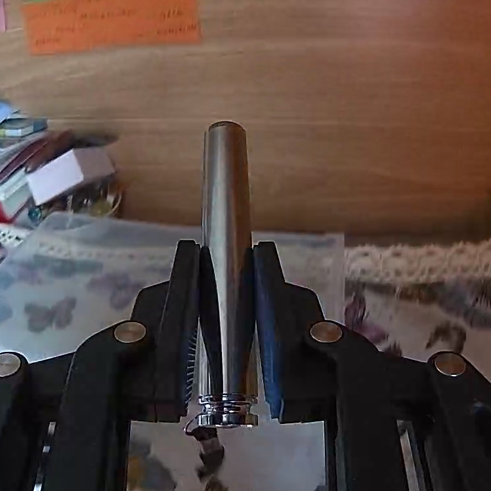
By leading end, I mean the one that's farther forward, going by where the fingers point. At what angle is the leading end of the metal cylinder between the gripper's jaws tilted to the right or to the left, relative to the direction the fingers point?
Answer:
to the right by 1°
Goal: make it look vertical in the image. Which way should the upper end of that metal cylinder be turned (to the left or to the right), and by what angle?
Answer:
0°
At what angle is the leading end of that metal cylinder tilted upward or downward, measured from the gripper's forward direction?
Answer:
upward by 35°
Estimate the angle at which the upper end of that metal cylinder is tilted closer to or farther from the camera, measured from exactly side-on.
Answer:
farther from the camera by 27°
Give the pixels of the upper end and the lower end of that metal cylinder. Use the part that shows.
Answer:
x=226, y=122 and x=225, y=427
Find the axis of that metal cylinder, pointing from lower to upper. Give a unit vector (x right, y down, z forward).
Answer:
x=-0.02, y=-0.89, z=0.46
